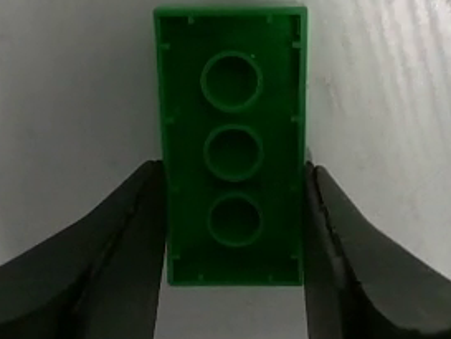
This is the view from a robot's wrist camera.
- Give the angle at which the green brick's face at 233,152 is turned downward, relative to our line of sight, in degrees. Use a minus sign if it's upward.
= 17
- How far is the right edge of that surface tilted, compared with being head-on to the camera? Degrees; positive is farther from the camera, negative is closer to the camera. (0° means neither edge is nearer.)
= -3
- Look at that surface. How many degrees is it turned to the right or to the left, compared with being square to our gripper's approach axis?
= 0°
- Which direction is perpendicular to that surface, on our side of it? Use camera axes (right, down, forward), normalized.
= [-0.06, 0.31, -0.95]
